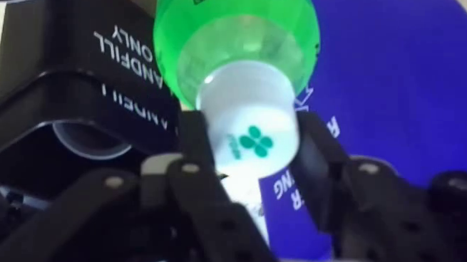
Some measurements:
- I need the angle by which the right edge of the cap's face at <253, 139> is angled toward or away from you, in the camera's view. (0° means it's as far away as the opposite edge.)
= away by 7°
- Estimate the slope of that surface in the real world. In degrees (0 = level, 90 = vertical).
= 36°
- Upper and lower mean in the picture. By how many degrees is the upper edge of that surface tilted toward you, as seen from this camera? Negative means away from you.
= 23
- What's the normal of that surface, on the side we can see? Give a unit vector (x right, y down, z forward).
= [0.07, 0.38, -0.92]
